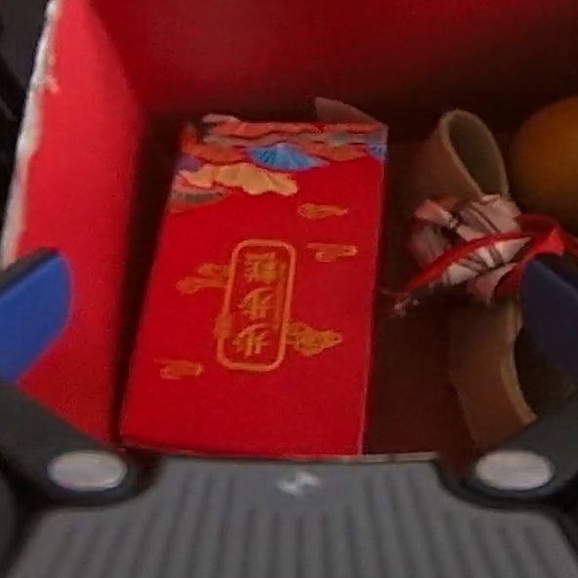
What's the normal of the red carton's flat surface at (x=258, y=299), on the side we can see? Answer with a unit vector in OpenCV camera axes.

[-0.12, -0.35, -0.93]

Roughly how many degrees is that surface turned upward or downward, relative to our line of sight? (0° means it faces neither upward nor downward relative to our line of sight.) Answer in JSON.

{"direction": "up", "degrees": 20}

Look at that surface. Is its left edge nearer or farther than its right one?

Farther.

